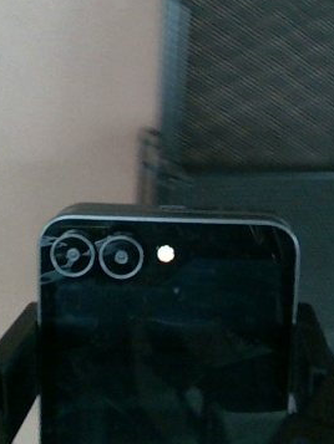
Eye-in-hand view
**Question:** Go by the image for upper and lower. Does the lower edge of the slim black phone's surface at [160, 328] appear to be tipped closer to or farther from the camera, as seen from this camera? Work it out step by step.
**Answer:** Normal (right, down, forward): (-0.06, 0.25, -0.97)
Result: Farther

